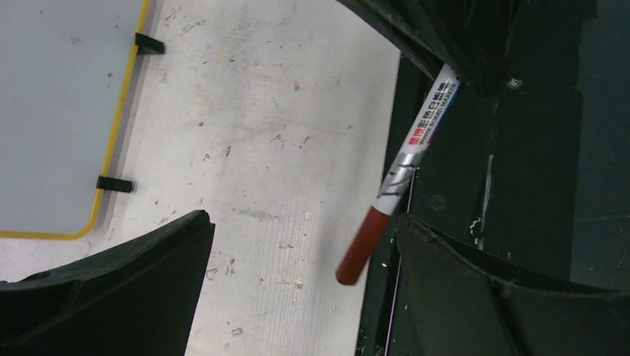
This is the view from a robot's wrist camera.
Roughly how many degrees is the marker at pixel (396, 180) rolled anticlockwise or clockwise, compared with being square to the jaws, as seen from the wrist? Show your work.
Ends: upper (453, 67); lower (344, 285)
Axis, lower to upper (right, down, forward): [0.40, -0.90, -0.17]
Fingers: [0.01, -0.77, 0.64]
Result: Clockwise by 29°
